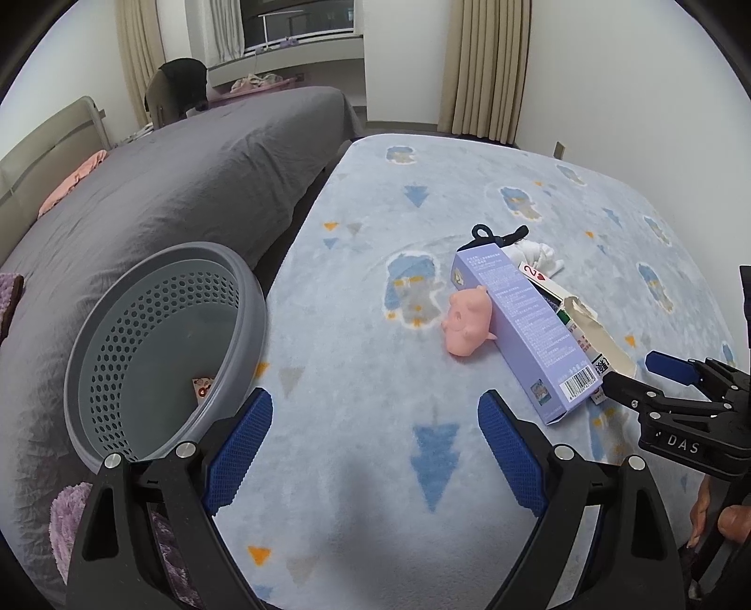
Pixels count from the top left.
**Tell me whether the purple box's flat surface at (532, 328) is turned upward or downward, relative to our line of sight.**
up

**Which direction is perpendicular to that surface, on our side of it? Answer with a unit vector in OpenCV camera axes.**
(-0.02, -0.63, -0.78)

